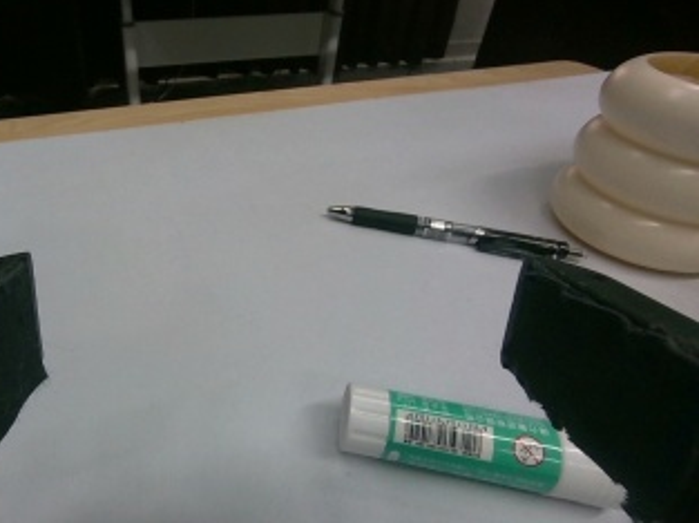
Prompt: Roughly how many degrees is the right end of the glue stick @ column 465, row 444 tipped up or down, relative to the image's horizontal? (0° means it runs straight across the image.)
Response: 13 deg down

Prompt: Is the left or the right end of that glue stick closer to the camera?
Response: left

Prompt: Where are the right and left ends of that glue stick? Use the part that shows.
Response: column 624, row 481 and column 341, row 416

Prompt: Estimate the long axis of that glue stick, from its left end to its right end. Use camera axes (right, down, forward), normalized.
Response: (0.98, 0.19, 0.11)

